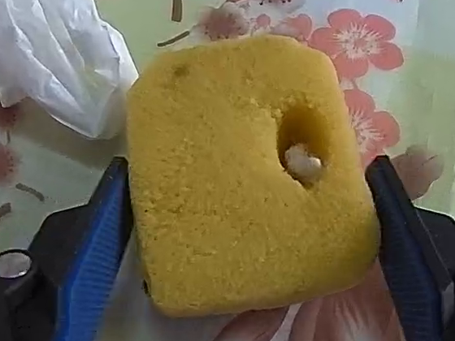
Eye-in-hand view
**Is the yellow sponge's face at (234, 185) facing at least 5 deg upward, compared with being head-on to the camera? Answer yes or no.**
Yes

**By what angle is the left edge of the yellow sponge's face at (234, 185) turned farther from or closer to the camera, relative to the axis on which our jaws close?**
Farther by 4 deg

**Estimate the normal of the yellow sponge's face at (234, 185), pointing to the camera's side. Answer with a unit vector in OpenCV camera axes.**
x=-0.11, y=-0.38, z=-0.92

